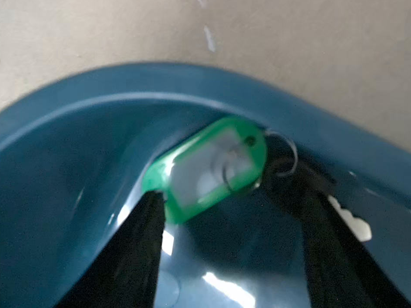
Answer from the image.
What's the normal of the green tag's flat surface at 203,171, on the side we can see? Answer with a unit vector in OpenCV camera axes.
(-0.16, 0.22, -0.96)
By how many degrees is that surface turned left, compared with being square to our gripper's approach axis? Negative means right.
5
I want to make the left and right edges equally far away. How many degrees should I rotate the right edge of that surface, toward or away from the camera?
Turn it away from the camera by 10°.
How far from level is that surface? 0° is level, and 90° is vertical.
2°.
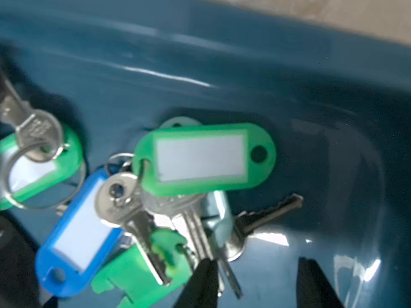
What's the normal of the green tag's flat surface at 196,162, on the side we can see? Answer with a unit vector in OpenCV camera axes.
(-0.10, 0.26, -0.96)
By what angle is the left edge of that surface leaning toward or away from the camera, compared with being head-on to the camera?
Away by 8°.
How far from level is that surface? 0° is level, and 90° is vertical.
5°.
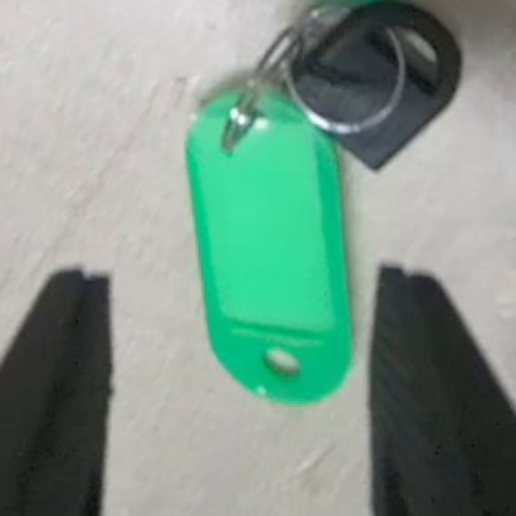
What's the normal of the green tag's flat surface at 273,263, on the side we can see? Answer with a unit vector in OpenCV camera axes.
(-0.21, 0.64, -0.74)
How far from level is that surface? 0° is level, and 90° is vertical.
3°.
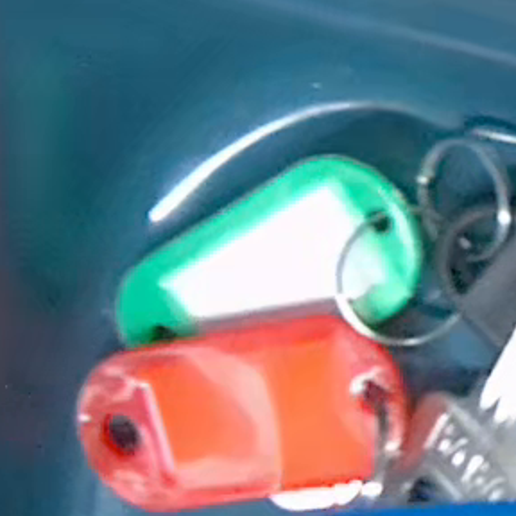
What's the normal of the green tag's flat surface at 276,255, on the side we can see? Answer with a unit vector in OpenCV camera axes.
(-0.60, 0.15, -0.79)
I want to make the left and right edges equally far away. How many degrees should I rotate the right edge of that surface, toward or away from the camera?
Turn it away from the camera by 37°.
